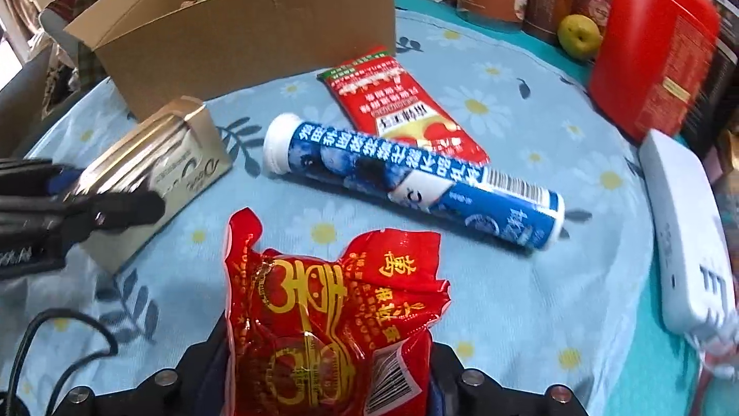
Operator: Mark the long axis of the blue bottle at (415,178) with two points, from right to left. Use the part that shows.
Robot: (560,231) and (265,138)
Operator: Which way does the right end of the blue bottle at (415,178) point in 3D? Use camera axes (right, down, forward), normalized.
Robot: [0.93, 0.30, -0.21]
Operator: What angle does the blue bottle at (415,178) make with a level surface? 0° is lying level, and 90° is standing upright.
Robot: 2°
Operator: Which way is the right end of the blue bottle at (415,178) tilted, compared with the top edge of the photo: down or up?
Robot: Down
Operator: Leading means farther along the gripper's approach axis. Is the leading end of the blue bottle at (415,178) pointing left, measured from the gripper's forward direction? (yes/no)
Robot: Yes
